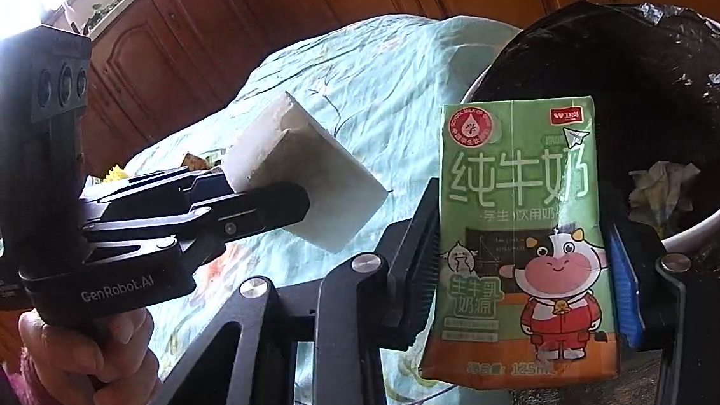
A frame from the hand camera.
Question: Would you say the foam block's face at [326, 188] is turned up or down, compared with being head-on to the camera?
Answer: Down

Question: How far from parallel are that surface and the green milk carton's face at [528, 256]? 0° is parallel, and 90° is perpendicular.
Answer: 76 degrees

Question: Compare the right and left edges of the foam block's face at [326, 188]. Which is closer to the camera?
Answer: Left

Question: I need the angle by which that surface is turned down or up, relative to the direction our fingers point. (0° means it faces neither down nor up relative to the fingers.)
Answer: 16 degrees down

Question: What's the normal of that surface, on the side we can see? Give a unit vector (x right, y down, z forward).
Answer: [0.38, 0.60, -0.71]

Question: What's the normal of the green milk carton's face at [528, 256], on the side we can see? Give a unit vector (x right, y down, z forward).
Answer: [-0.45, -0.31, -0.84]

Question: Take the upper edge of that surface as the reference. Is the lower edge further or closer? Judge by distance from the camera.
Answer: Closer

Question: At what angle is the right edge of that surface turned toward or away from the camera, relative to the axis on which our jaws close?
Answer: 7 degrees toward

